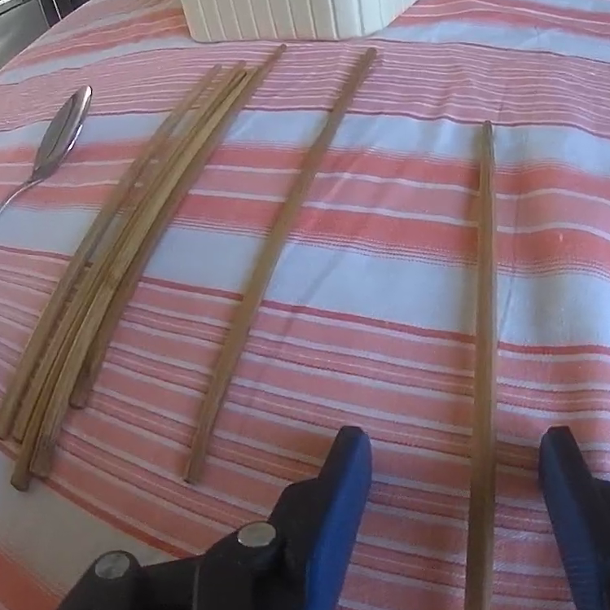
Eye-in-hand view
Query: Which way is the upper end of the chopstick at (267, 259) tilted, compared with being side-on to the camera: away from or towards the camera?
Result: away from the camera
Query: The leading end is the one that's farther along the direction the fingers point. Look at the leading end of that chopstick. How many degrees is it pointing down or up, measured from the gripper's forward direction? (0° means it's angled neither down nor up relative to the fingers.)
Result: 40 degrees up
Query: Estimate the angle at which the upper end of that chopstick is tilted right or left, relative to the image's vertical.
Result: 23 degrees right
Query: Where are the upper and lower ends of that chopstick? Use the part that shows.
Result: (373, 48) and (187, 482)
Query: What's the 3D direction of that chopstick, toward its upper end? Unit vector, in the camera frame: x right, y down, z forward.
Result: x=0.27, y=-0.81, z=0.52
